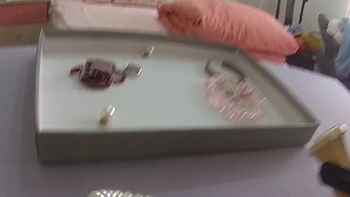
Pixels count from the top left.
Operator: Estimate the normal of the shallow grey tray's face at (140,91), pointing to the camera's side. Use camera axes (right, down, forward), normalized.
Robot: x=0.28, y=-0.80, z=-0.53
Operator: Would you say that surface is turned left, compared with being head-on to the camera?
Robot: No
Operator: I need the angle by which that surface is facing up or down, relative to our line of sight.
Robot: Up by 56 degrees
